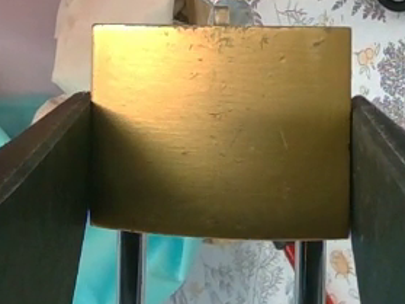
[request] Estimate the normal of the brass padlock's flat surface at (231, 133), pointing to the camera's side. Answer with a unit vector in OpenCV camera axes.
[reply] (-0.15, 0.12, -0.98)
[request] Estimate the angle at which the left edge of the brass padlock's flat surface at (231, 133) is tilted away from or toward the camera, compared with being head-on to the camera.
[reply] Away by 6°.
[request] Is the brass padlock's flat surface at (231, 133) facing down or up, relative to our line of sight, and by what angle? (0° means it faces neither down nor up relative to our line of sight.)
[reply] Down by 5°.
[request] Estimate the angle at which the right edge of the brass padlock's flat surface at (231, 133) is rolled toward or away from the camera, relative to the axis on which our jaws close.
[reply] Toward by 6°.
